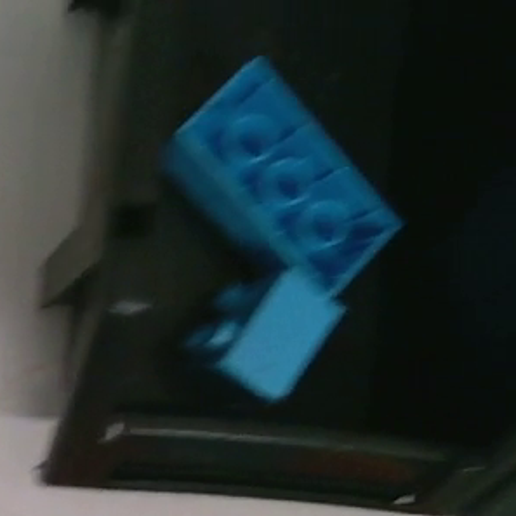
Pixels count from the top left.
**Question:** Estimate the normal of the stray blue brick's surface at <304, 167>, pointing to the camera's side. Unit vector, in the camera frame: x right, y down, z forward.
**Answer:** [0.38, -0.13, -0.92]

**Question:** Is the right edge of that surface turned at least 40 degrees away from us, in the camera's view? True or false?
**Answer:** False.

